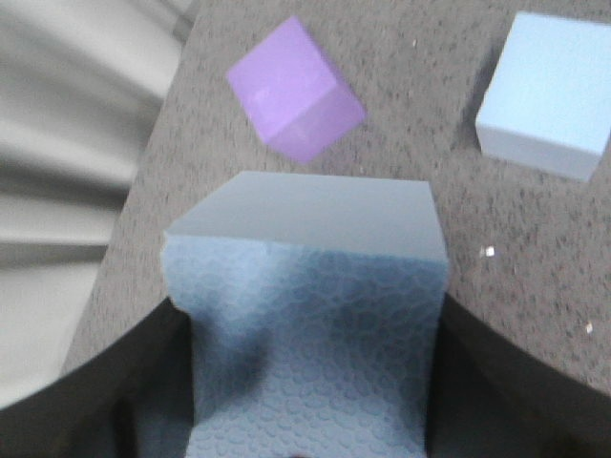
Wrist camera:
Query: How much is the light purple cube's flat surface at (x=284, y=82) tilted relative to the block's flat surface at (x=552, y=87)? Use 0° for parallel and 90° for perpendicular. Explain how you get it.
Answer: Normal (right, down, forward): (-0.41, -0.11, -0.91)
Other normal: (-0.44, -0.10, -0.89)
Result: 2 degrees
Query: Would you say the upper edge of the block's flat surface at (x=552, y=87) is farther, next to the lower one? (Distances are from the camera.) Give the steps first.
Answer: Normal (right, down, forward): (-0.44, -0.10, -0.89)
Result: yes
